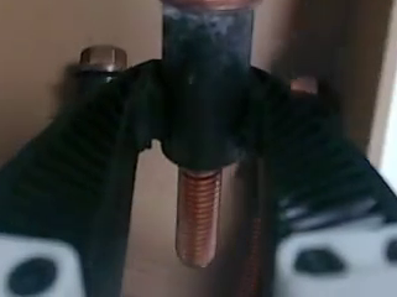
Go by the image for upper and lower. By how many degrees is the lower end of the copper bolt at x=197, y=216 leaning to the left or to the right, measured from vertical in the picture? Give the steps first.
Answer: Ends: lower x=194, y=266; upper x=200, y=169
Result: 3 degrees to the left
